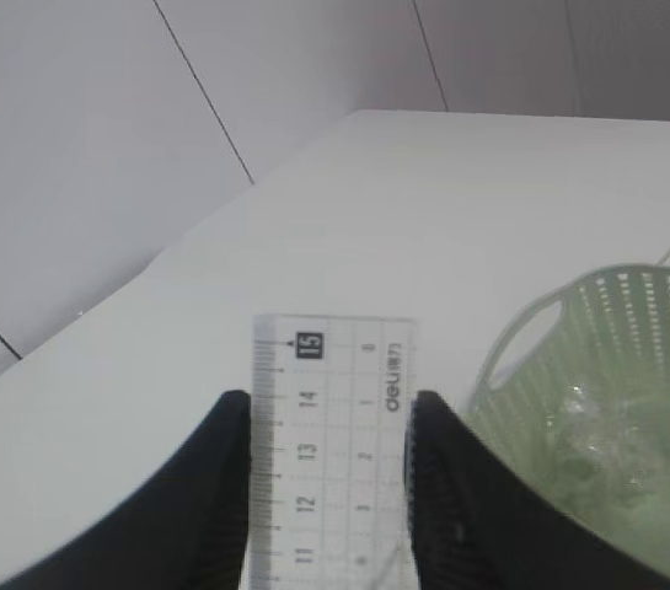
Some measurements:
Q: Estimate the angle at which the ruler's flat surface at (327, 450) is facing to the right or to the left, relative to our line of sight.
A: 2 degrees left
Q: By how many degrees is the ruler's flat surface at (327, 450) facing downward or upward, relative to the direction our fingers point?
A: 20 degrees up
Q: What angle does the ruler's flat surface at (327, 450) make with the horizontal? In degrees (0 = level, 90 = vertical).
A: 59 degrees
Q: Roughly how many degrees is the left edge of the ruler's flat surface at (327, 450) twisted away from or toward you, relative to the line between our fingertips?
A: 3 degrees away
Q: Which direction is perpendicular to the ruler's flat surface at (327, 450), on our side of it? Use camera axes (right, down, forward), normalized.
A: (-0.03, 0.05, -1.00)
